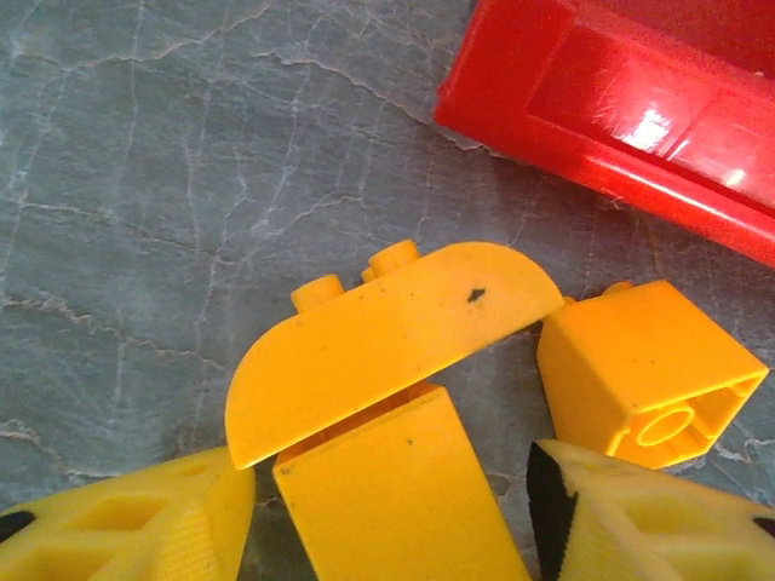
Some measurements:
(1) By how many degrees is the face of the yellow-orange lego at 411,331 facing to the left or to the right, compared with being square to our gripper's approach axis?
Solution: 9° to the right
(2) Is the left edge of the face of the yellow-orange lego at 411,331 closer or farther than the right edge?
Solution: closer
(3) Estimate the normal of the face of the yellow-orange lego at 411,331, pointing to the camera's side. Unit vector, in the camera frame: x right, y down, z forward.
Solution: [0.10, -0.21, -0.97]
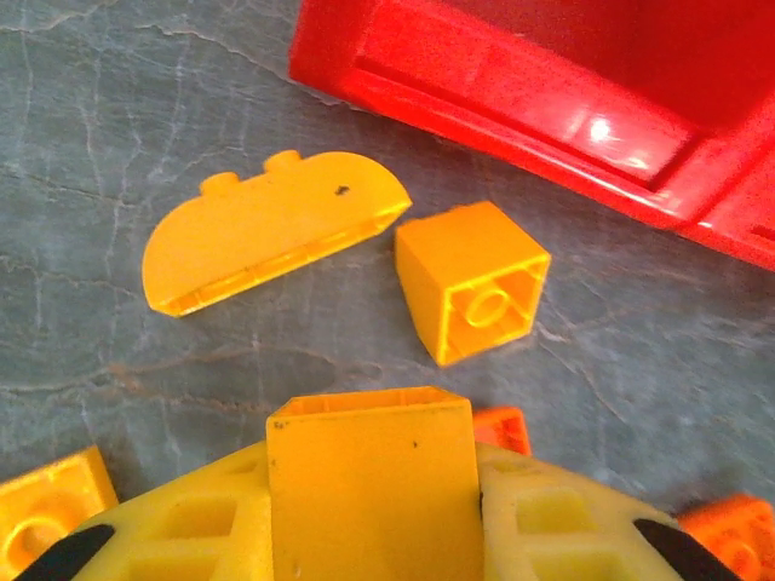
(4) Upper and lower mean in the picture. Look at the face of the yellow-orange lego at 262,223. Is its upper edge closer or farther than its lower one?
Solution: farther
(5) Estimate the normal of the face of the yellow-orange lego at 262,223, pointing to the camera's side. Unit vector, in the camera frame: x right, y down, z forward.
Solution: [0.24, -0.14, -0.96]
